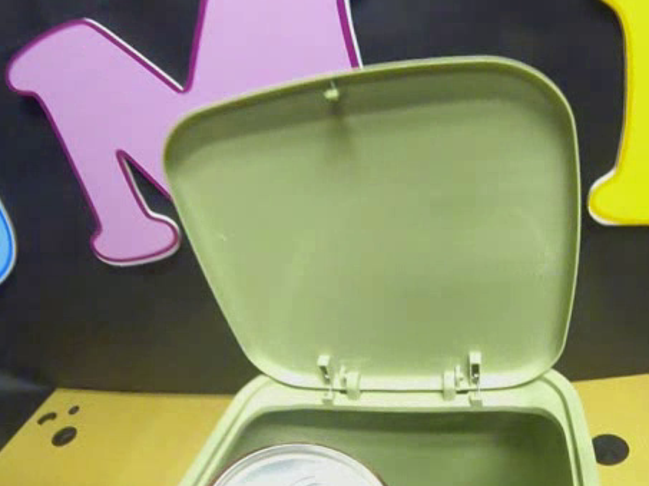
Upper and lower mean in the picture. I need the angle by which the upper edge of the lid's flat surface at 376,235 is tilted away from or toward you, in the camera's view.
24 degrees toward
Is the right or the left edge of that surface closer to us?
right
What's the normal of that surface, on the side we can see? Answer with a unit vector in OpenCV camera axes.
x=-0.27, y=0.43, z=-0.86
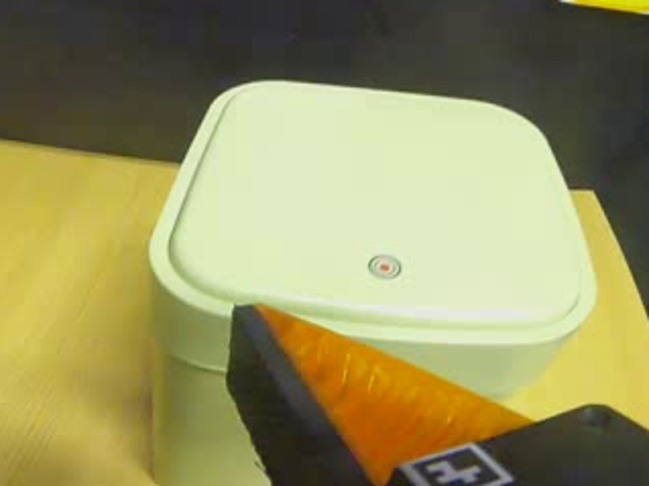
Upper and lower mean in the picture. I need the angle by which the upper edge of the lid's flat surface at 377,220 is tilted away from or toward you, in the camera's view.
48 degrees away
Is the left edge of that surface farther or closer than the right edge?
closer
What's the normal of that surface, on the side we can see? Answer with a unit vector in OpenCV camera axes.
x=0.13, y=-0.70, z=-0.70
